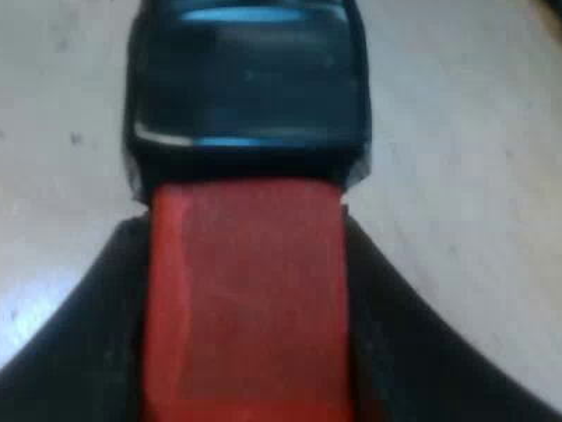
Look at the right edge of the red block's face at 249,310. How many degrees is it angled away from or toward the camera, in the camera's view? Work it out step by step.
Normal (right, down, forward): (0.07, -0.23, -0.97)
Result: 2 deg away.
